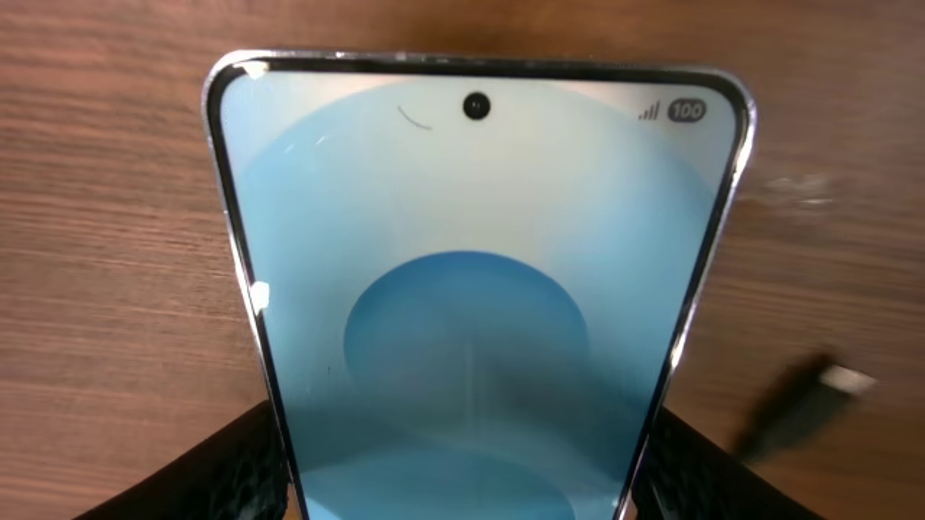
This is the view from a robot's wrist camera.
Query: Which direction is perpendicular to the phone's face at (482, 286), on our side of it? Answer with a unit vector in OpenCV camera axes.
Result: [-0.02, 0.46, -0.89]
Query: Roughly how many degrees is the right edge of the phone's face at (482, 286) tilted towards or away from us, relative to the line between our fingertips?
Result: towards us by 1 degree
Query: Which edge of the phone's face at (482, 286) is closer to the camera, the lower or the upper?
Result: the upper edge
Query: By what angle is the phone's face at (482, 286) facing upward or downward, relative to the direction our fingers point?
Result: downward by 1 degree
